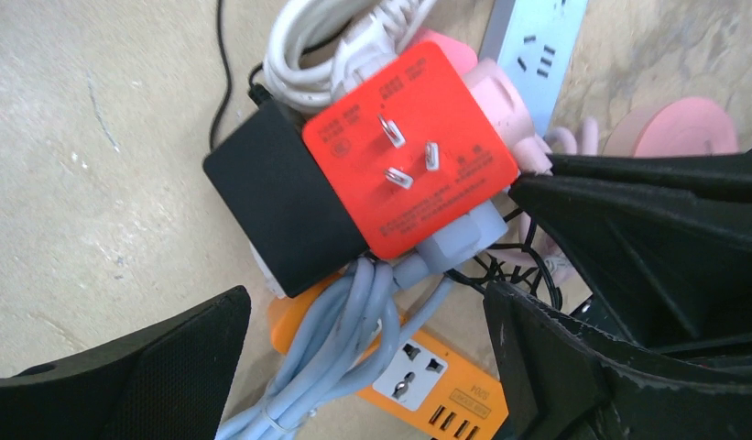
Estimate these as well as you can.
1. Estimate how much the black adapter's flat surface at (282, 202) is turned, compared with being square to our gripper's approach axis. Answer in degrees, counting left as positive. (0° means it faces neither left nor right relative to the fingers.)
8
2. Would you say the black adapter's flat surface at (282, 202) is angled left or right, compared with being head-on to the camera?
Left.
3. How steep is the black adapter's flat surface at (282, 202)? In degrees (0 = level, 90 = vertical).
25°.
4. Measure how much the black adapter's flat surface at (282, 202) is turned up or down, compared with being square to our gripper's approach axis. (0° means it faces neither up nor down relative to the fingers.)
Up by 38°.
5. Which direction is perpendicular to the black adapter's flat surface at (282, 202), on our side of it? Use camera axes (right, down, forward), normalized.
x=-0.15, y=0.16, z=-0.98
